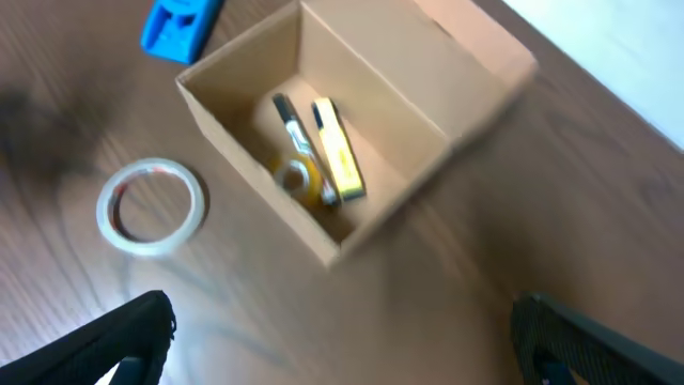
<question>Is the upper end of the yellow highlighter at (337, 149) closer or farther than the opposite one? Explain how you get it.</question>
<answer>Ends: upper (320, 98); lower (354, 198)
Axis, lower to upper (right, down, forward): x=-0.30, y=-0.92, z=0.25
Result: Farther</answer>
